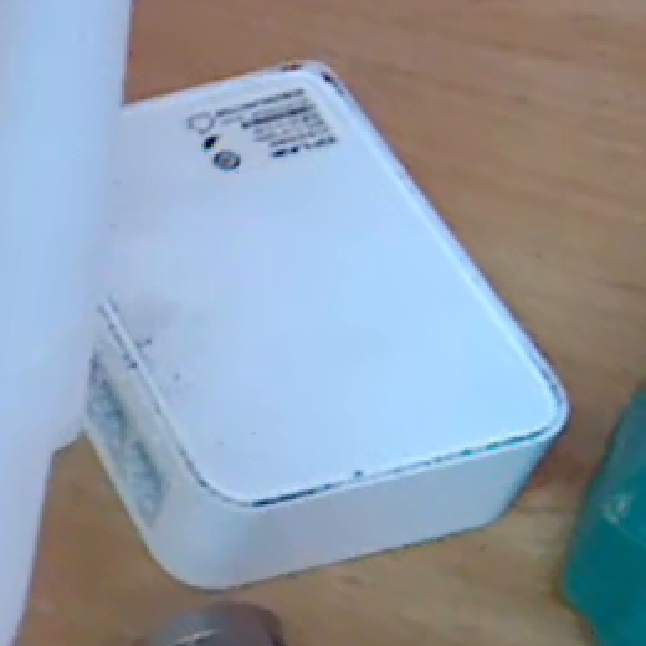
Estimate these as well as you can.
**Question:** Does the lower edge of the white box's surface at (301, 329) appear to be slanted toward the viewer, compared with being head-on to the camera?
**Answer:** Yes

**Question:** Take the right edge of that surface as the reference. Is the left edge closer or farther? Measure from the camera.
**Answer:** Closer

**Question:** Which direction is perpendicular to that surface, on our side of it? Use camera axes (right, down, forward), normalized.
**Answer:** [0.27, -0.70, -0.66]

